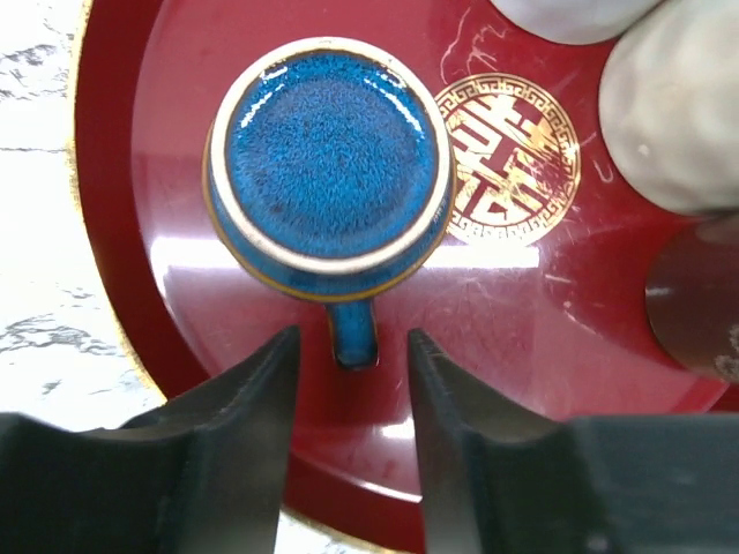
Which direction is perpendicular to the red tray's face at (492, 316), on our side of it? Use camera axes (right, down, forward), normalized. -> [0.10, -0.01, -0.99]
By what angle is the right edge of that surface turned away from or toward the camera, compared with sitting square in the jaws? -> Away from the camera by 6 degrees.
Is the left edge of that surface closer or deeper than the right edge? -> Closer.
